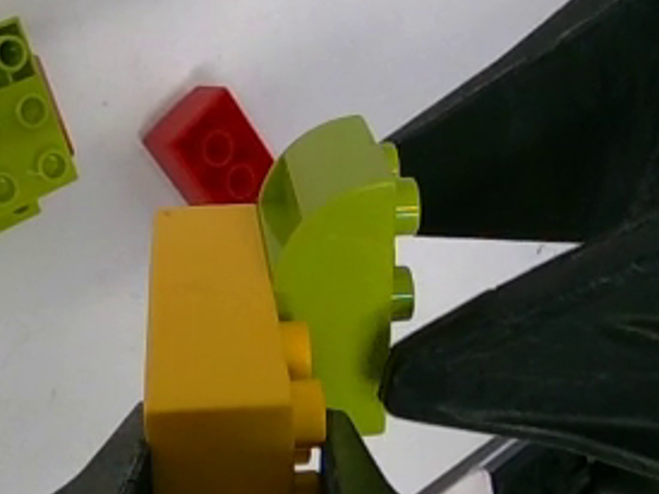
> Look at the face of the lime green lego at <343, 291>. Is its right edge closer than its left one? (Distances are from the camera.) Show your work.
Normal (right, down, forward): (0.21, 0.40, -0.89)
Result: No
